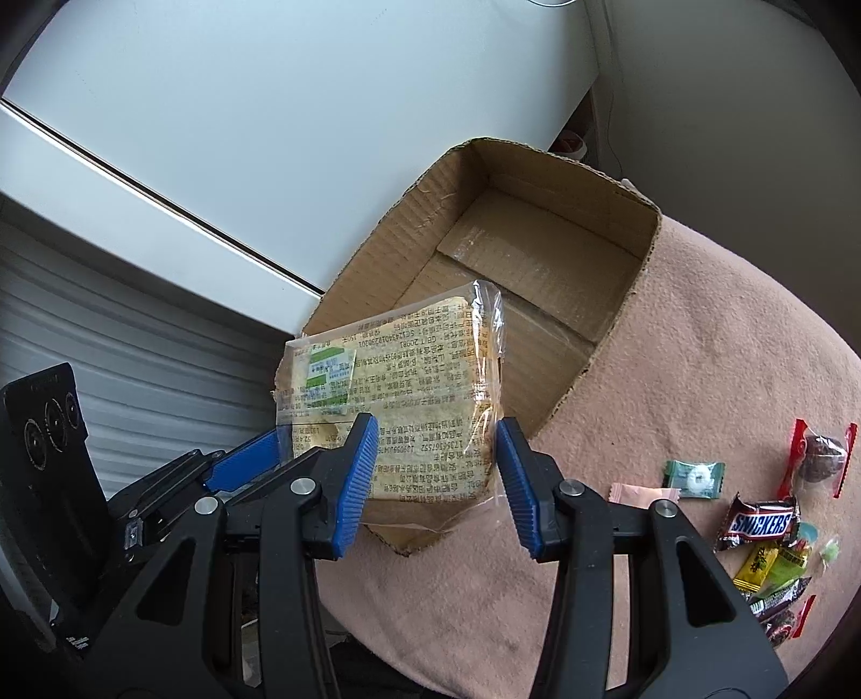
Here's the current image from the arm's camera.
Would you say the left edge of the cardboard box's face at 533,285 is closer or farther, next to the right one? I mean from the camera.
Farther
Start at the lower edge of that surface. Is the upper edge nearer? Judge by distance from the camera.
No
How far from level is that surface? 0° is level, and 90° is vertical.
1°
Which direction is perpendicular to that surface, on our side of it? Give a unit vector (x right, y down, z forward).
[-0.41, -0.22, -0.88]
